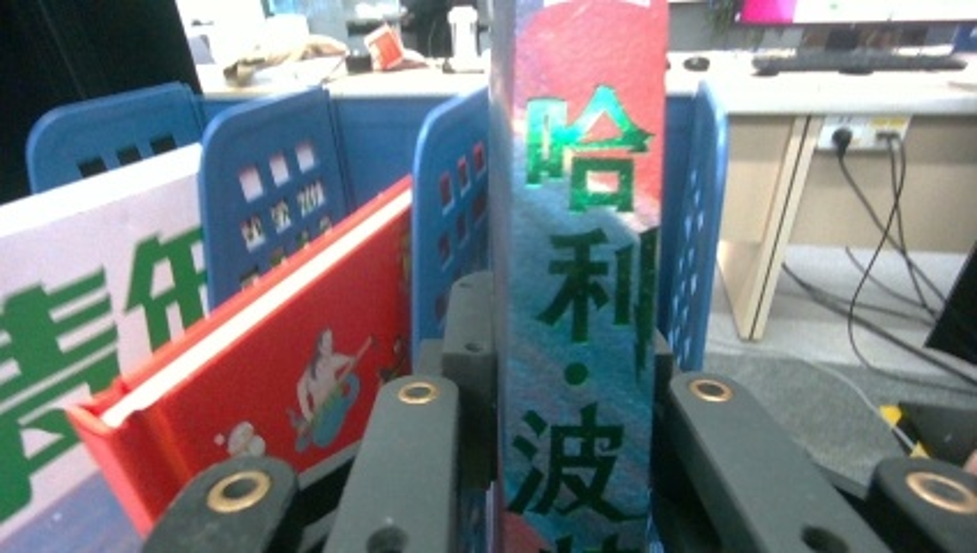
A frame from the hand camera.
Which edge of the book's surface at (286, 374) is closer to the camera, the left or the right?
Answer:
The left edge
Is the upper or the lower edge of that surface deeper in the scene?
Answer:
The lower edge
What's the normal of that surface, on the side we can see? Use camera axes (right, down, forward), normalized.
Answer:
x=0.94, y=0.15, z=-0.31
